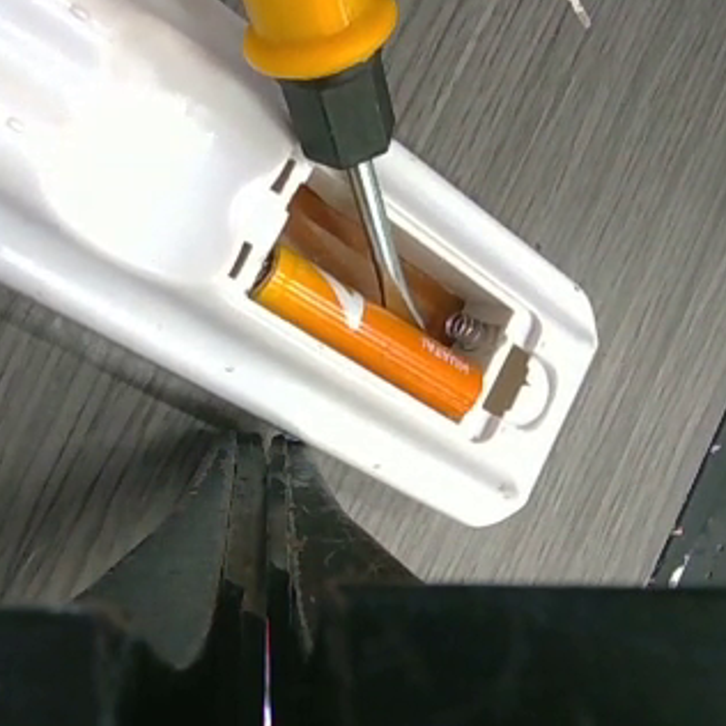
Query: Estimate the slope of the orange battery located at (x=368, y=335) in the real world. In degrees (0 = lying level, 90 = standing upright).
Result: 2 deg
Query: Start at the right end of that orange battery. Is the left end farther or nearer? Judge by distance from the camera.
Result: nearer
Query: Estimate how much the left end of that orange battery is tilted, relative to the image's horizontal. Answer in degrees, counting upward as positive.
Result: 32
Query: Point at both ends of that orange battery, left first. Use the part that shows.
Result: (x=263, y=268) and (x=475, y=403)
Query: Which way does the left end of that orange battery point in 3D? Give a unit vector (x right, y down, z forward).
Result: x=-0.71, y=-0.43, z=-0.56
